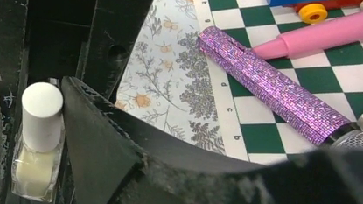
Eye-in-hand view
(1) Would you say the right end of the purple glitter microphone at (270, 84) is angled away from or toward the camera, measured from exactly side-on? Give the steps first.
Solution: Ends: right (355, 151); left (203, 30)
Axis, left to right (right, down, forward): x=0.59, y=0.68, z=-0.44
Result: toward the camera
